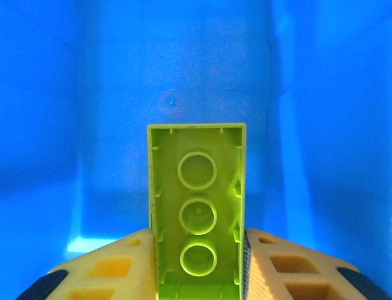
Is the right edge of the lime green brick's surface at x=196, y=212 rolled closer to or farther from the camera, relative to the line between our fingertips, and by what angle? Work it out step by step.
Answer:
Normal (right, down, forward): (-0.04, 0.11, -0.99)
Line between the fingertips: (1.00, -0.01, -0.02)
Result: 1° closer
